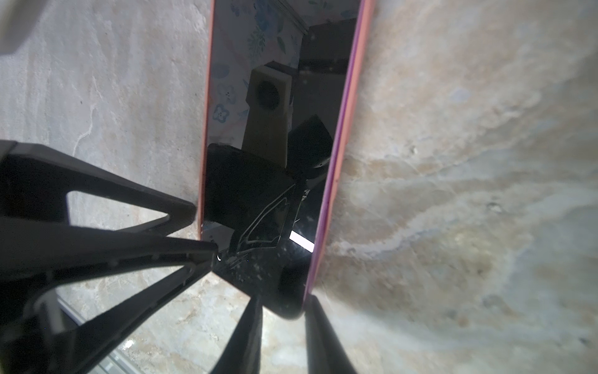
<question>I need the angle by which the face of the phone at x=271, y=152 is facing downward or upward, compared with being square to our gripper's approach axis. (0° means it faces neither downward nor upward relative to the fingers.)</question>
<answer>Upward by 19°</answer>
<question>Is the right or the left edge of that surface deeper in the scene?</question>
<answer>The left edge</answer>
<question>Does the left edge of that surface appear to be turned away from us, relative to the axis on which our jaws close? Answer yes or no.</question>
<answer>Yes</answer>
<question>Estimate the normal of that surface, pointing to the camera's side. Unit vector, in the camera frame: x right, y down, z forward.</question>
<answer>(-0.28, 0.13, -0.95)</answer>
